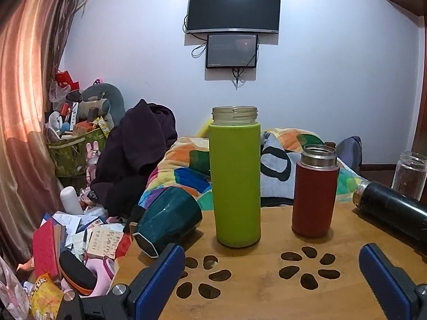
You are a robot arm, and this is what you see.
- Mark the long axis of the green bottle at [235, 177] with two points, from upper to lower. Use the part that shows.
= [235, 106] and [237, 247]
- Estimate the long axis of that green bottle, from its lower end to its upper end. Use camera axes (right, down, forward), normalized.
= (-0.05, -0.96, -0.28)
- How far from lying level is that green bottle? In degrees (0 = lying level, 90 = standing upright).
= 89°
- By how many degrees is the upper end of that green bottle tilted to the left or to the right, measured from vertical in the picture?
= 1° left
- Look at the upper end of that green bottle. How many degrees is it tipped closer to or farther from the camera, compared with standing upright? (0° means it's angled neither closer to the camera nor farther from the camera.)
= 0°
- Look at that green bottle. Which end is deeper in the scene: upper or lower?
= lower
